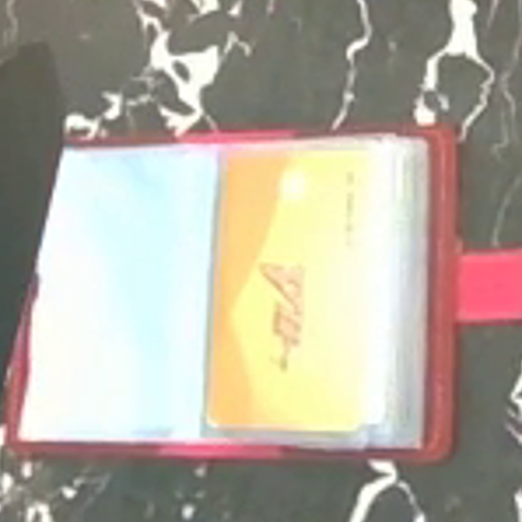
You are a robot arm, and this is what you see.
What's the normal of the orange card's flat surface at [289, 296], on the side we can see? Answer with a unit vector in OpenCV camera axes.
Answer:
x=-0.49, y=-0.07, z=-0.87
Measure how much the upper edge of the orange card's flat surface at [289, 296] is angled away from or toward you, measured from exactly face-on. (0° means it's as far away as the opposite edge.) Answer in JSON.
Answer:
{"direction": "away", "degrees": 3}
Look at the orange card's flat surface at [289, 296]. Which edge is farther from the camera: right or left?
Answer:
left
